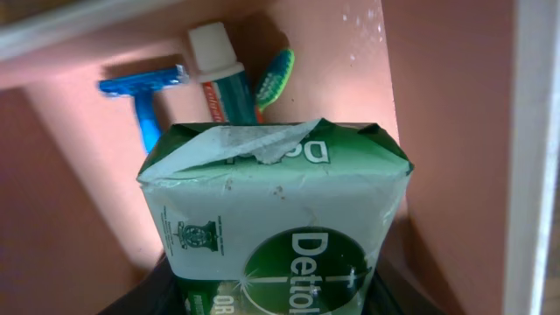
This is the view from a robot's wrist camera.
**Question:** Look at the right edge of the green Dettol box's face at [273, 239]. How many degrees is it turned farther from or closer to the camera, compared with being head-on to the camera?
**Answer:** Farther from the camera by 1°.

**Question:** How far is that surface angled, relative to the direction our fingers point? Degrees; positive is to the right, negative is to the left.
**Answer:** 2

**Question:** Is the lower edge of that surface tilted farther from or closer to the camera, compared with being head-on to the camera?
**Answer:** Farther from the camera.

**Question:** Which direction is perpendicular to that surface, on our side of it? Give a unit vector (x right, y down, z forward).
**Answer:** x=0.03, y=0.40, z=-0.92

